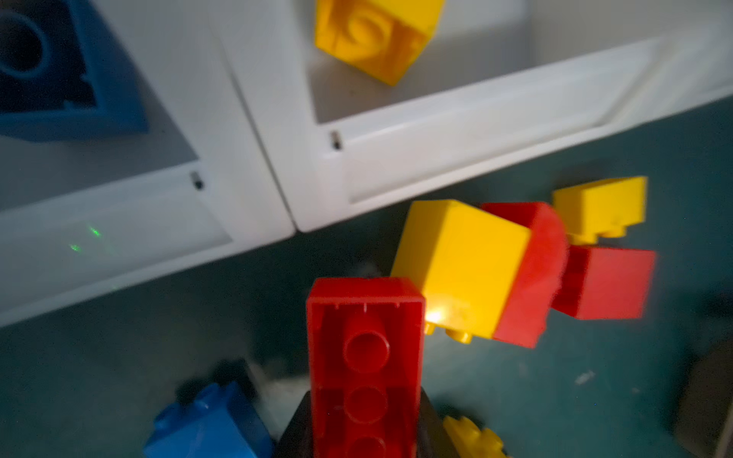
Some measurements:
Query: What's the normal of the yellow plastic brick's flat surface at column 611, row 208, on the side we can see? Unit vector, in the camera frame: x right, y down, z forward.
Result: x=0.19, y=0.11, z=-0.97
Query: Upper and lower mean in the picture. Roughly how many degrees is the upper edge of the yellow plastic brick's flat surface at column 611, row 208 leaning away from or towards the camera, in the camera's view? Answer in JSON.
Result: {"direction": "towards", "degrees": 8}
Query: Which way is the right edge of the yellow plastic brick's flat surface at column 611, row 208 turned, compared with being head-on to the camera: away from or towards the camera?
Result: away
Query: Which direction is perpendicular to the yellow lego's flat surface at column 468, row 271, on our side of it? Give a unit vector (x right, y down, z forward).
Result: x=0.18, y=0.12, z=-0.98
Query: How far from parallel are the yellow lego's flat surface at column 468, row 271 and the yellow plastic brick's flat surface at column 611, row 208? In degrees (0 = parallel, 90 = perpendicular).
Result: 1 deg
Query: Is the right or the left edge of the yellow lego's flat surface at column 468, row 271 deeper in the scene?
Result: right
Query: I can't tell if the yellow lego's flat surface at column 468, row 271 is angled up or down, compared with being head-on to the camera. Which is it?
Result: down
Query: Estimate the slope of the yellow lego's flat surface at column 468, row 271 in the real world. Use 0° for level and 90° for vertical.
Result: 1 deg
